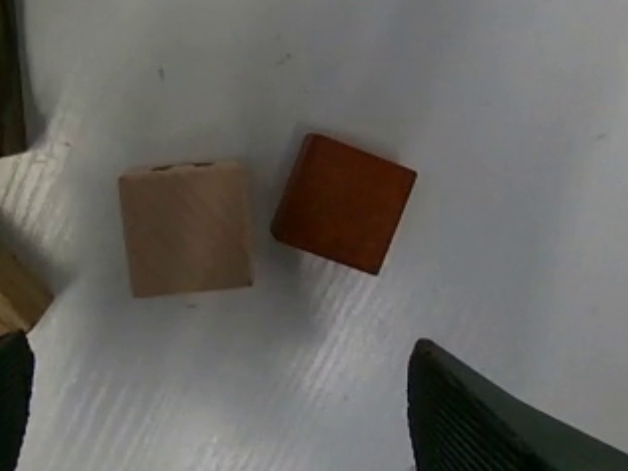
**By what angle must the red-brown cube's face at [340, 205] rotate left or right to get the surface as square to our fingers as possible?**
Turn it 5° left

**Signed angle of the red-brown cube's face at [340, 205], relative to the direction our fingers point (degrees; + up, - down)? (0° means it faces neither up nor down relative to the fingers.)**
40

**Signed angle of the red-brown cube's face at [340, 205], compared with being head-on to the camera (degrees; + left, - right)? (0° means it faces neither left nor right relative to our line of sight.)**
-10

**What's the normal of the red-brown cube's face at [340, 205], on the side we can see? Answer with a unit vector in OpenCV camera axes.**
x=0.14, y=0.15, z=-0.98

